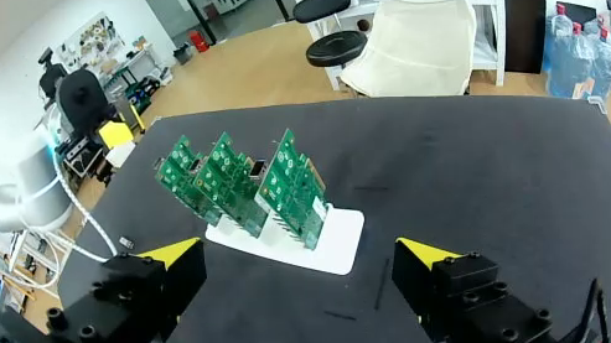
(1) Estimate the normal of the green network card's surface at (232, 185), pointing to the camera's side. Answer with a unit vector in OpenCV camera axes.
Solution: [0.85, 0.04, -0.52]
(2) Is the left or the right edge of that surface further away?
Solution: right
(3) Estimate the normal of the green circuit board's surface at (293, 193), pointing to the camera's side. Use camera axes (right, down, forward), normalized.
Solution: [0.87, 0.06, -0.49]
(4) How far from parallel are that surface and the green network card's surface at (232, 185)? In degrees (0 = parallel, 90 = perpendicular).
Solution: 2°
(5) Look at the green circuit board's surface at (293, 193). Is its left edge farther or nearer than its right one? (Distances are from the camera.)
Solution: nearer
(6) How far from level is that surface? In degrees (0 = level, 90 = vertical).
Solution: 89°
